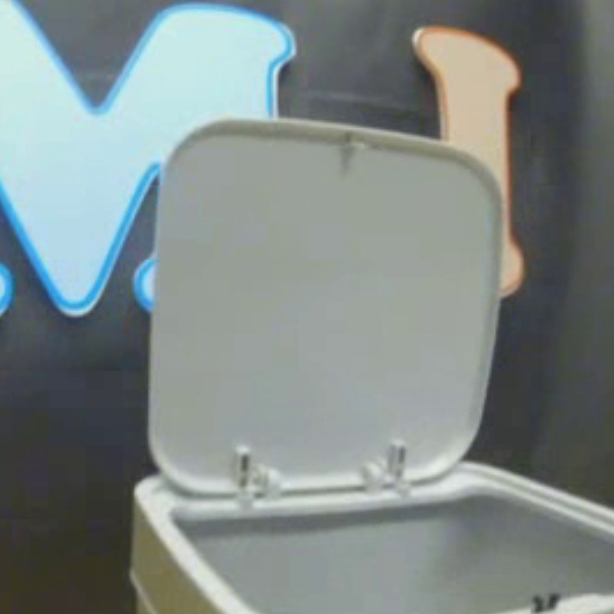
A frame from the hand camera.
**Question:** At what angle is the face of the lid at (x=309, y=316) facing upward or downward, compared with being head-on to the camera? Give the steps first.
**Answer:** Normal (right, down, forward): x=0.46, y=0.03, z=-0.89
Result: downward by 3°

